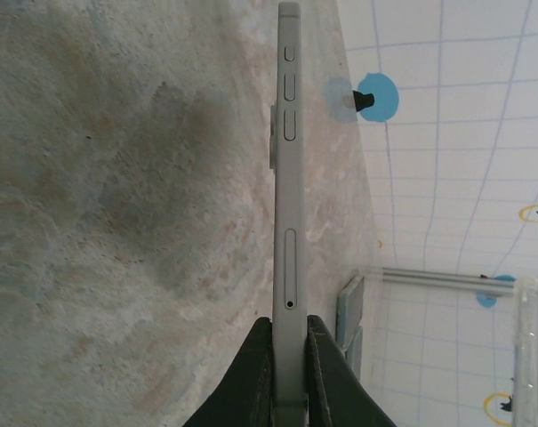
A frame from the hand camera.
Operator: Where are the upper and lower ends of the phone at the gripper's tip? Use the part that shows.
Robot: (288, 3) and (290, 426)
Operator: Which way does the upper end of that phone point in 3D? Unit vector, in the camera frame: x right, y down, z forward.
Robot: [0.02, -0.93, 0.36]
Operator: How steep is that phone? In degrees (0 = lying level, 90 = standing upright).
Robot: 10 degrees
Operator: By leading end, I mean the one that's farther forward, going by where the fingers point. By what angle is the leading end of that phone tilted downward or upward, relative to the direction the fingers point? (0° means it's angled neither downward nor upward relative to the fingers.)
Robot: Upward by 42 degrees
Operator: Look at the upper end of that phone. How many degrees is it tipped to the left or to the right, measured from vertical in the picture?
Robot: 0 degrees
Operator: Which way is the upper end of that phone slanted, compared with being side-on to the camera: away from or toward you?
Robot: Away from me
